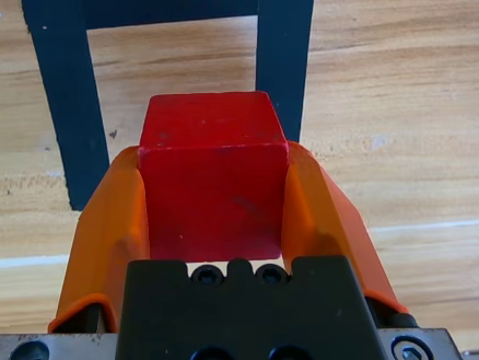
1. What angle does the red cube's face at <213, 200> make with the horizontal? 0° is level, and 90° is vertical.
4 degrees
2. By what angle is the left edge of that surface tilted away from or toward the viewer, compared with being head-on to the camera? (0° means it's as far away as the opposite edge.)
toward the viewer by 6 degrees
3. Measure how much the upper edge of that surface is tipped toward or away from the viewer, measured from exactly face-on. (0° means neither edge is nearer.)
toward the viewer by 35 degrees
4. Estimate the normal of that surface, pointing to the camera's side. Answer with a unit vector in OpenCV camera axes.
[0.13, 0.53, -0.84]
